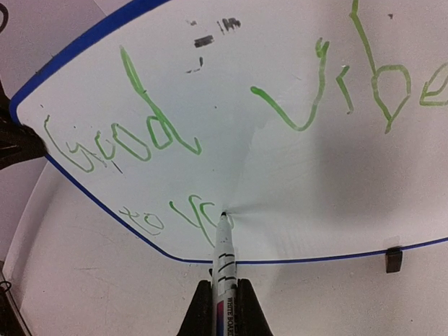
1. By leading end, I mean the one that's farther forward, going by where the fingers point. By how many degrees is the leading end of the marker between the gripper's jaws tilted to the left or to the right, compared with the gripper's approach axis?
to the left by 1 deg
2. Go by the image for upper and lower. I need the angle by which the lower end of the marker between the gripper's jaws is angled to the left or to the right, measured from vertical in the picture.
to the right by 1 deg
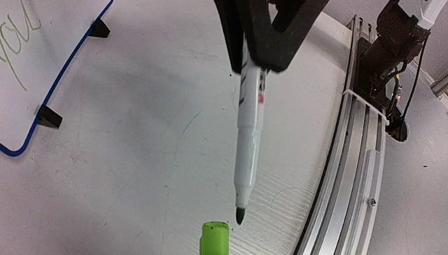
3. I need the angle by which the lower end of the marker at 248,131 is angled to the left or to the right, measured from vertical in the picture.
to the left by 5 deg
